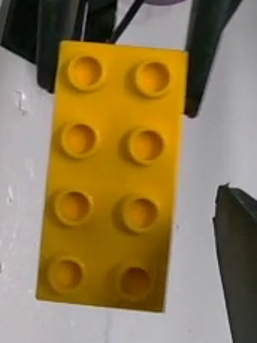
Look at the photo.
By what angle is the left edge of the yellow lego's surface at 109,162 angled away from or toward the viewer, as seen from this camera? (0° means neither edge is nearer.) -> 2° away from the viewer
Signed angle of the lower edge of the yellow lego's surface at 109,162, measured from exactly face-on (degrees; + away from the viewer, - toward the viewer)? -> -1
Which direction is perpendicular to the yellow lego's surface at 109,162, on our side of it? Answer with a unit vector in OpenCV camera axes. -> (-0.01, 0.00, -1.00)
